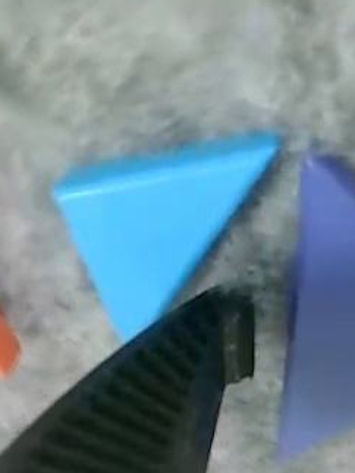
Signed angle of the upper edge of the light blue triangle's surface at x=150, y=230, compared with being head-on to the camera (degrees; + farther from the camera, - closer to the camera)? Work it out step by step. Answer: Normal (right, down, forward): x=-0.21, y=0.52, z=-0.83
Result: -32
